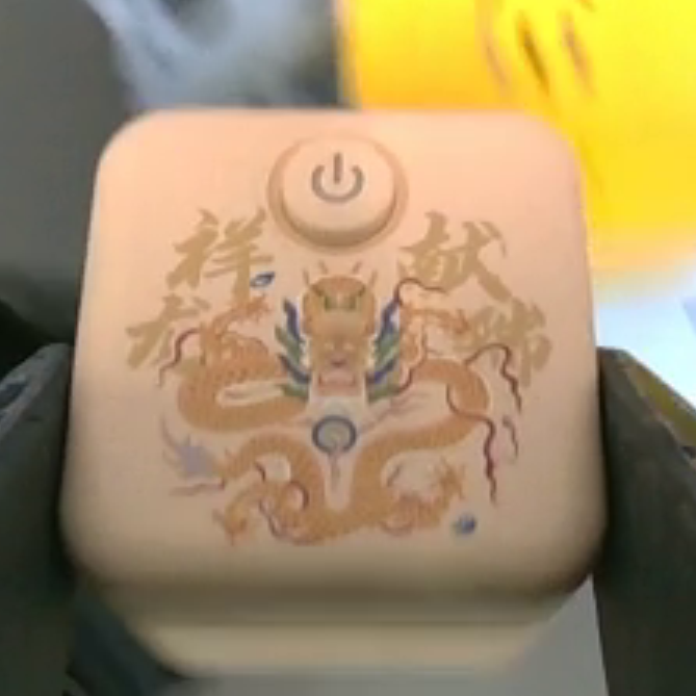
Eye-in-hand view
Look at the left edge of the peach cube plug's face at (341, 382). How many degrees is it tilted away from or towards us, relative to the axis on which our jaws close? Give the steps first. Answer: Normal (right, down, forward): (0.01, -0.31, -0.95)
Line between the fingertips: (1.00, 0.01, -0.01)
Result: towards us by 1 degree
